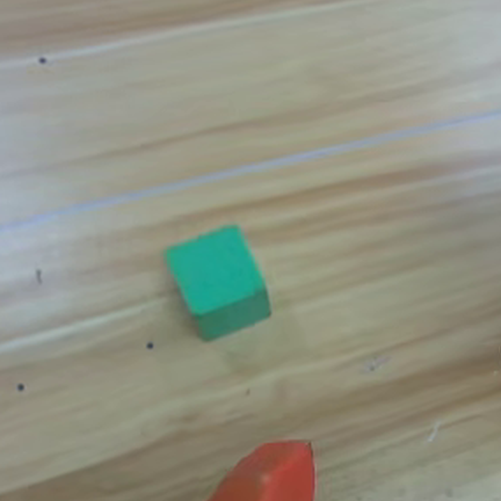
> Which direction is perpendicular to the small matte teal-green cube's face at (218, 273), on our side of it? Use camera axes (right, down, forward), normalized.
(-0.08, -0.44, -0.89)
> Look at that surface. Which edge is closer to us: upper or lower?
lower
